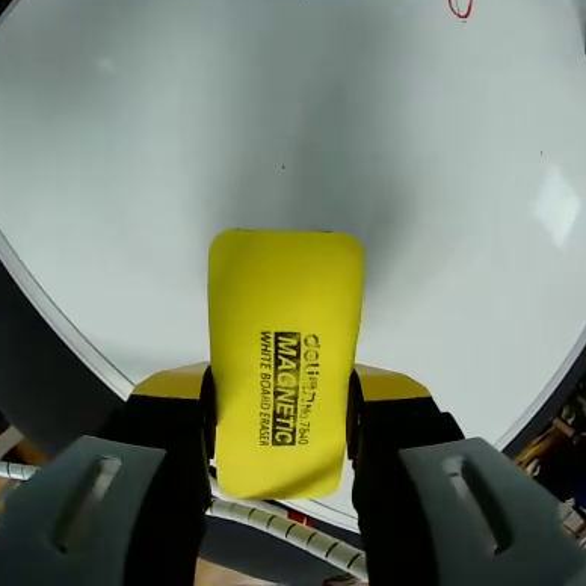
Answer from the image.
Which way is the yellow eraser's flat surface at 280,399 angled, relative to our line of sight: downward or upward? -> Downward
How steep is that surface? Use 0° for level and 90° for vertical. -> 5°
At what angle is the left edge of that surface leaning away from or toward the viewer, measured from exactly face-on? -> Toward the viewer by 2°
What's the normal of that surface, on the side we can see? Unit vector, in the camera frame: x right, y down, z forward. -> [0.07, 0.17, -0.98]
